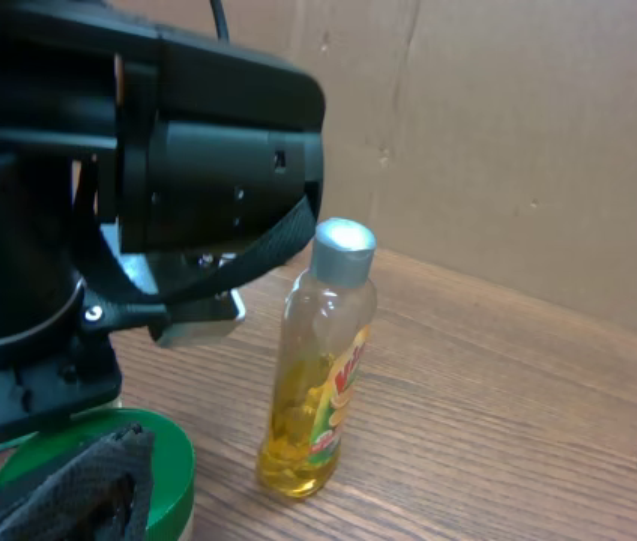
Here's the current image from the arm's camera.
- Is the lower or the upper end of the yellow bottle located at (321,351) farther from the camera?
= Lower
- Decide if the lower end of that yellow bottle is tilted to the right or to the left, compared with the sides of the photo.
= Left
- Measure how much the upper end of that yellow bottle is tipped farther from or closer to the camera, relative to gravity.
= 6° farther
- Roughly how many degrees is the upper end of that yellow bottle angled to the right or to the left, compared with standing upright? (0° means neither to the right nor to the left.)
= 1° left
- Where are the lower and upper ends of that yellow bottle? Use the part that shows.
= (293,496) and (347,220)
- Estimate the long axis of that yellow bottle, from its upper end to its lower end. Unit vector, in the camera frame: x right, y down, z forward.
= x=-0.17, y=0.91, z=0.37
